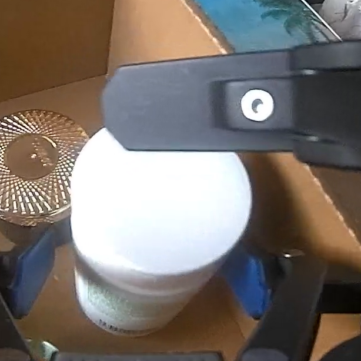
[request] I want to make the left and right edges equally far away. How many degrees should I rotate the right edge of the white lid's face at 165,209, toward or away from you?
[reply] turn it 6° toward me
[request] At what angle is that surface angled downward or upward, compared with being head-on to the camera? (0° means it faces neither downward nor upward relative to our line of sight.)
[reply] 20° up
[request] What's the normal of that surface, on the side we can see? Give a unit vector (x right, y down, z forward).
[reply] [0.13, -0.40, -0.91]
